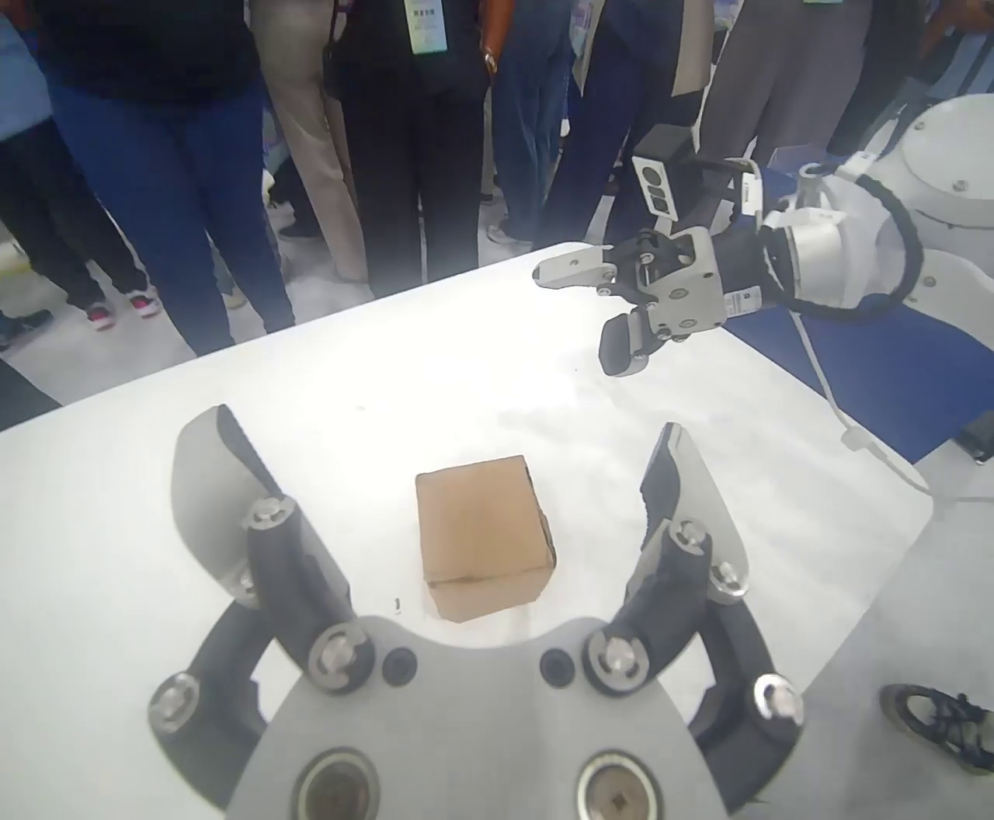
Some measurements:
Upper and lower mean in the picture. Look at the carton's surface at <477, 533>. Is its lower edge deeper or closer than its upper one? closer
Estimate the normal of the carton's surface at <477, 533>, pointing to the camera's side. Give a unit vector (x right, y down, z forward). x=0.03, y=-0.60, z=-0.80
